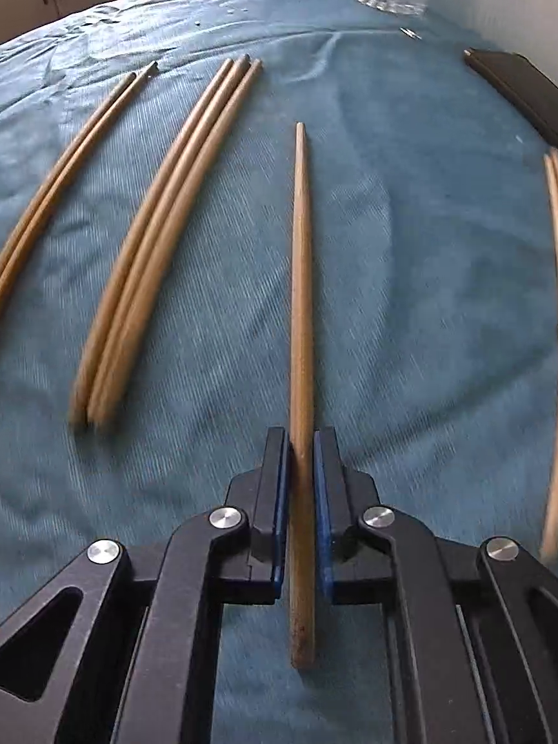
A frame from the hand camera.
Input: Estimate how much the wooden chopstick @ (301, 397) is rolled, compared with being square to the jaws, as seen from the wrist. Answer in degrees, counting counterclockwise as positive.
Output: 0
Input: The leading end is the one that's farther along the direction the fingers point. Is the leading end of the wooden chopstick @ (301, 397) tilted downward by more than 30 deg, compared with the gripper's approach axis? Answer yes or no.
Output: no
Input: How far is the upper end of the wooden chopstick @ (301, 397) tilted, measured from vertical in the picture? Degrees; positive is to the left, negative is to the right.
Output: 0
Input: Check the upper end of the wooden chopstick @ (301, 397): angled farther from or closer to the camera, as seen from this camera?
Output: farther from the camera
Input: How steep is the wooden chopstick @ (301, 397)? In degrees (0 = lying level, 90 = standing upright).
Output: 1 deg
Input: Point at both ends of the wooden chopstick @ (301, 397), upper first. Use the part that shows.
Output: (301, 122) and (302, 668)
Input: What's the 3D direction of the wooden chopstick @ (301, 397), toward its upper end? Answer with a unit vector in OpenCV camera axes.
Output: [0.02, -0.94, 0.33]
